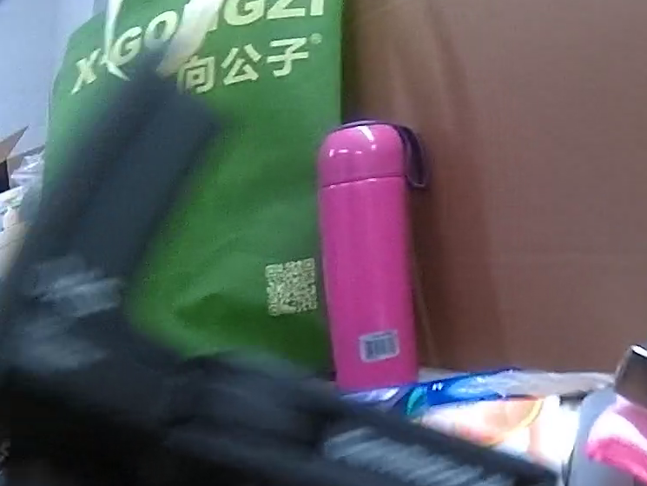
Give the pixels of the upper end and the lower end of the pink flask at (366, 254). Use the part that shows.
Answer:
(365, 121) and (377, 388)
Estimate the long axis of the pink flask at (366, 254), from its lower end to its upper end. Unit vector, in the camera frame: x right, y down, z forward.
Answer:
(-0.09, -0.99, 0.05)
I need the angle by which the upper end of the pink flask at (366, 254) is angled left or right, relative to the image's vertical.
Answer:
left by 3°
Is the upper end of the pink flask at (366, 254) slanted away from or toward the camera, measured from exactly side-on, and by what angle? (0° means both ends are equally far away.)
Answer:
away from the camera by 1°
